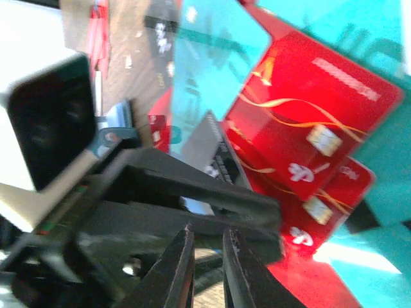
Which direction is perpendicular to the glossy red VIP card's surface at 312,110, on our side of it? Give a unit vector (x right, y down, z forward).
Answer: (-0.81, 0.10, -0.58)
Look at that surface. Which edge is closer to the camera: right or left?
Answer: the right edge
